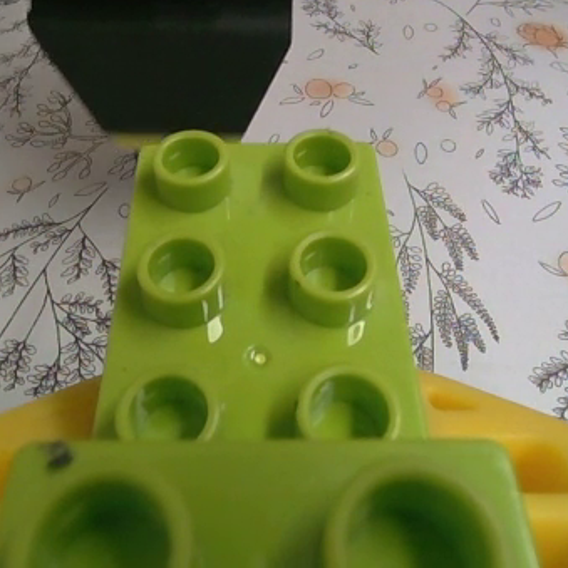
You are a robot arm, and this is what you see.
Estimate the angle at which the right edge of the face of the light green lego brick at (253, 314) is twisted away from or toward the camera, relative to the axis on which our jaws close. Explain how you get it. Normal (right, down, forward): (0.05, -0.51, -0.86)
Line between the fingertips: (1.00, -0.02, 0.04)
Result: Away from the camera by 1°
